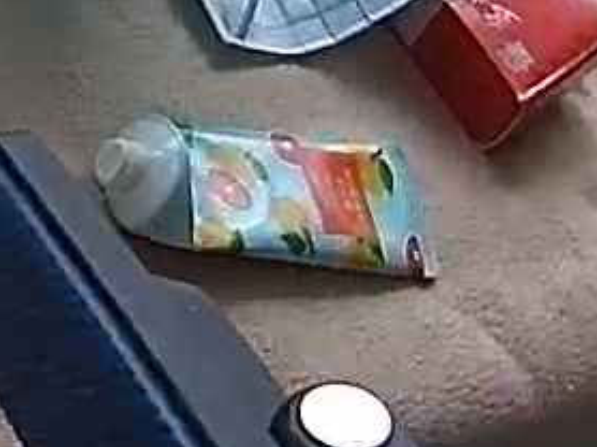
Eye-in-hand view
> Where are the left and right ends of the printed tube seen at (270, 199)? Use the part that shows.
(93, 171) and (444, 223)
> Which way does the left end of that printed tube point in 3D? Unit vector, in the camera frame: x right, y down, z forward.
(-0.67, -0.11, -0.74)
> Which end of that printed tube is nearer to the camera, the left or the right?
the left end
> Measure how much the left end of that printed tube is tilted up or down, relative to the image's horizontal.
8 degrees up
